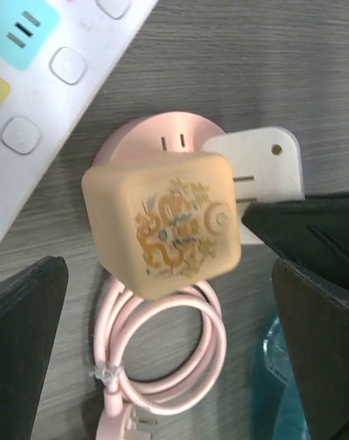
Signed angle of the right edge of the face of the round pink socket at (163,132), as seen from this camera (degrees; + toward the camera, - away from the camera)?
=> -26
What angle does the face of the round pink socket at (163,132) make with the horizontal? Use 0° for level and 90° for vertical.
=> 2 degrees
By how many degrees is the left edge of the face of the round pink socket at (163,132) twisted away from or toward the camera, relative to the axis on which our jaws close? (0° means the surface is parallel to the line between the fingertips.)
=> 27 degrees toward
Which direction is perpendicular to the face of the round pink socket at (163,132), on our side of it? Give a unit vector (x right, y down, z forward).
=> [0.46, 0.11, -0.88]
